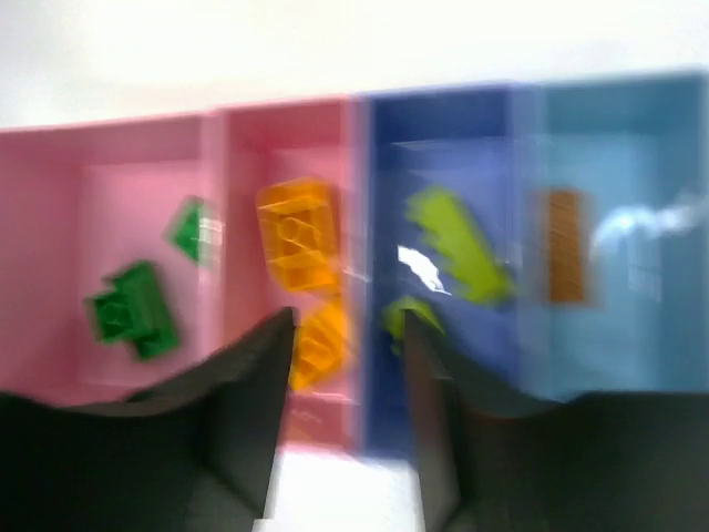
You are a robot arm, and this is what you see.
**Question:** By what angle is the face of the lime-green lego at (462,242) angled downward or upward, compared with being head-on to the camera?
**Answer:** up by 5 degrees

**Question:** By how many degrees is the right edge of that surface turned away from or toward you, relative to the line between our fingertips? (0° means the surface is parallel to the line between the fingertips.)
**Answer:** toward by 12 degrees

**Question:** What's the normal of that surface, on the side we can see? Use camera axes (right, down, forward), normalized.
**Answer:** x=-0.24, y=-0.04, z=-0.97

